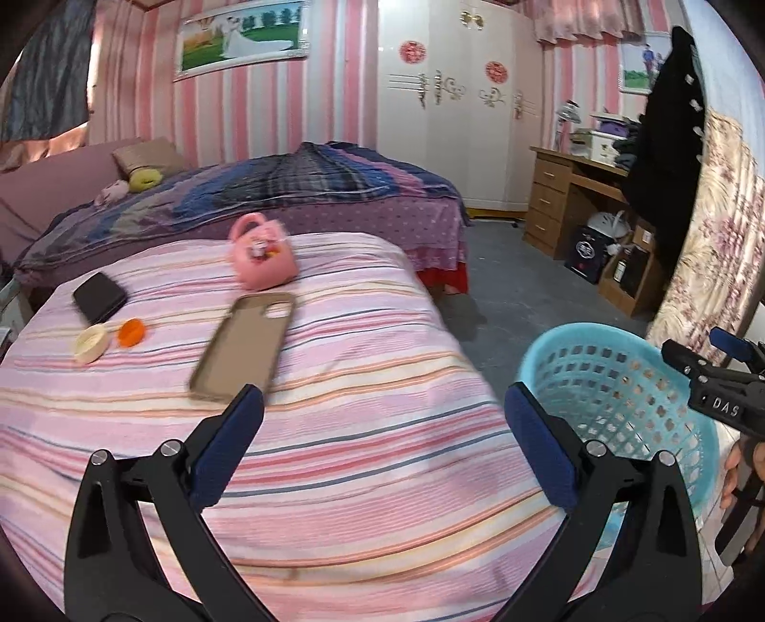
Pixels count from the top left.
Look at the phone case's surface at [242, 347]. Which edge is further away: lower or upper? The upper edge.
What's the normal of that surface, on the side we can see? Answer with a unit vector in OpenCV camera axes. [0.01, -0.83, -0.56]
